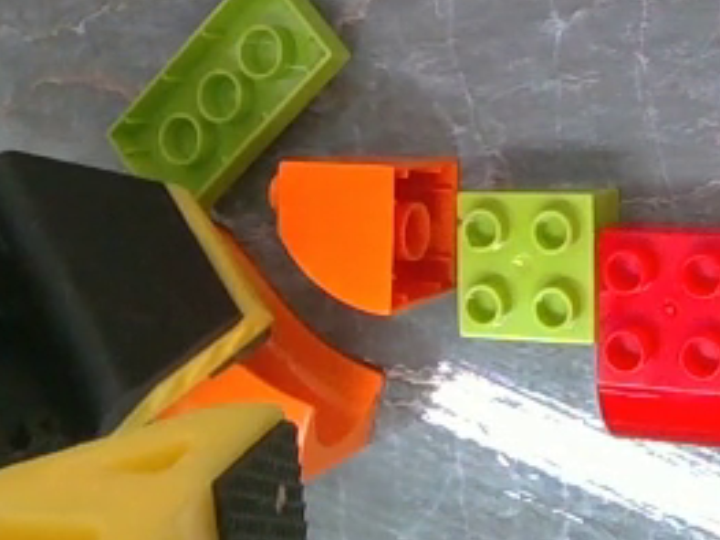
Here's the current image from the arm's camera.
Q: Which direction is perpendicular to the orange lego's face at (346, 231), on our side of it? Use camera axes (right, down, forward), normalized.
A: (-0.51, 0.15, -0.85)
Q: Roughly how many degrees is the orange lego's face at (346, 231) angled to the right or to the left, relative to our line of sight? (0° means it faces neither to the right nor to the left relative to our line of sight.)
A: to the left by 31 degrees
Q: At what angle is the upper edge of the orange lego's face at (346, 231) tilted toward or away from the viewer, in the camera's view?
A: toward the viewer by 8 degrees
